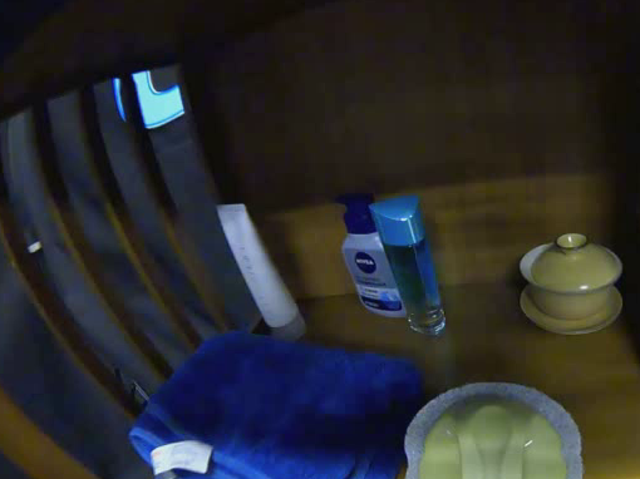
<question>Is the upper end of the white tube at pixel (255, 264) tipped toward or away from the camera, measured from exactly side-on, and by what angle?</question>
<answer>Toward by 18°.</answer>
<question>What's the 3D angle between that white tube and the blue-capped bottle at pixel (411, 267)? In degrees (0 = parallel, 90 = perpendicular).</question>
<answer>5°.</answer>
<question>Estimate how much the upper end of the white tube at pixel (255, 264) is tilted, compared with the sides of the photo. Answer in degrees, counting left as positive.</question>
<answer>26</answer>
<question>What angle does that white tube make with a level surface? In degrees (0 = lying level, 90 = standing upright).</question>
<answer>87°.</answer>
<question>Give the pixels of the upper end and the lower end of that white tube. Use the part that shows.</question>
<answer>(227, 201) and (288, 325)</answer>
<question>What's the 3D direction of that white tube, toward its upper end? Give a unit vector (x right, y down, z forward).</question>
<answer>[-0.33, -0.89, -0.30]</answer>
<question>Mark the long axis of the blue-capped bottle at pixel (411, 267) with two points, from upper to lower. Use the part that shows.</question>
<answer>(391, 198) and (433, 334)</answer>
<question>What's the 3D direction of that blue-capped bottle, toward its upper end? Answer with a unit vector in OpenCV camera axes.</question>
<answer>[-0.34, -0.86, -0.38]</answer>
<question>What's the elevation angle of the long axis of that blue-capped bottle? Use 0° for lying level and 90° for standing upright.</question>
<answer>89°.</answer>
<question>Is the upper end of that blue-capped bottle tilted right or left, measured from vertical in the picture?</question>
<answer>Left.</answer>
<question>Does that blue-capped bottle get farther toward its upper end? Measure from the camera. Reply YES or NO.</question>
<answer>NO</answer>
